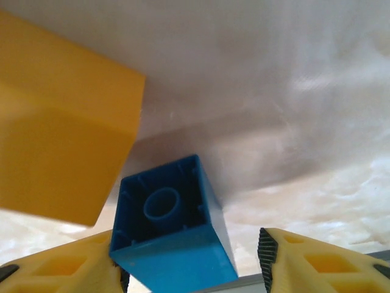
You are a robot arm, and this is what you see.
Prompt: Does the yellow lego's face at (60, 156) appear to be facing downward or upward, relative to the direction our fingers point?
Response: down

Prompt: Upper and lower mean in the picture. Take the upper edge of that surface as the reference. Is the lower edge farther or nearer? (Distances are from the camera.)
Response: farther

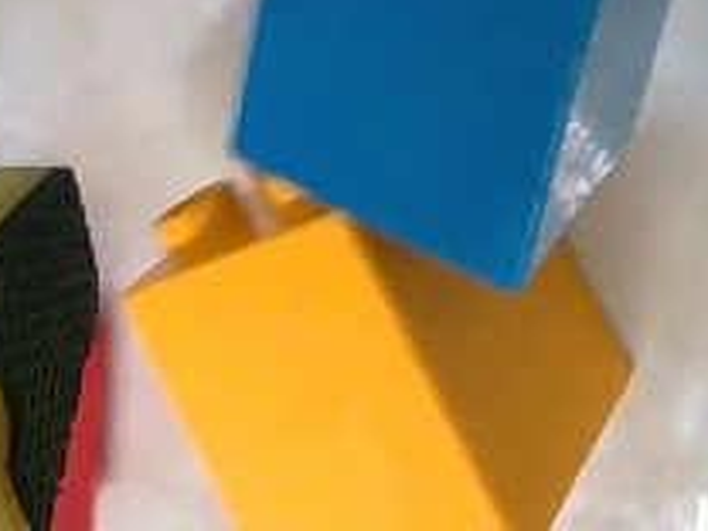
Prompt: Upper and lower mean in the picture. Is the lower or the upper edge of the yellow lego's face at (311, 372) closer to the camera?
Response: upper

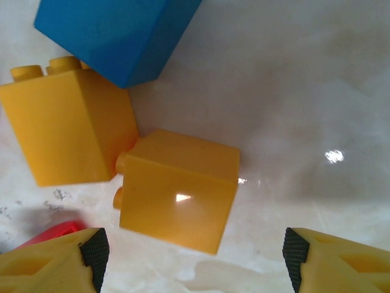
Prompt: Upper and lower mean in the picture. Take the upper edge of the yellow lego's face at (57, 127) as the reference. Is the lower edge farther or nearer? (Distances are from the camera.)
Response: farther

